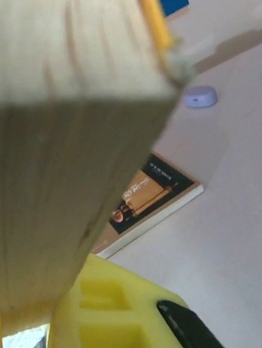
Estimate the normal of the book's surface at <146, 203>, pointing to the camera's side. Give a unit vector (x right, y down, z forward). (-0.34, -0.68, -0.65)
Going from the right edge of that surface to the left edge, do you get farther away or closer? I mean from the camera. Farther away.
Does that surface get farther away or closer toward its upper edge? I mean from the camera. Farther away.
